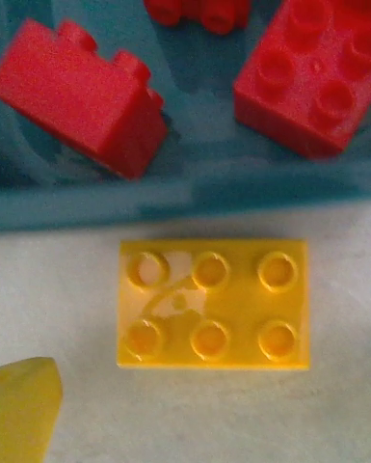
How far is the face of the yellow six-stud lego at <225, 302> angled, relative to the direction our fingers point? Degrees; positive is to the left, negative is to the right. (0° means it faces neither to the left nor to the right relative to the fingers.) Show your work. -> Normal (right, down, forward): x=-0.16, y=-0.08, z=-0.98
Fingers: x=0.10, y=-0.44, z=0.89
Result: 3
